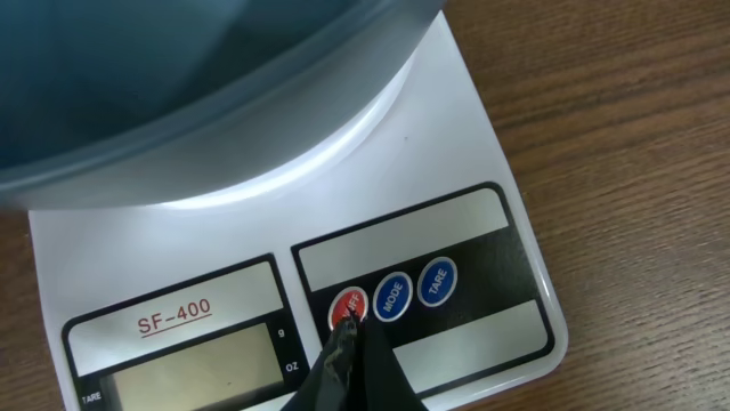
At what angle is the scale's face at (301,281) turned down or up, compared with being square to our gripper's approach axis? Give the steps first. Normal (right, down, forward): [-0.01, -0.12, -0.99]
Fingers: [0.01, -0.44, 0.90]
Result: 33° up
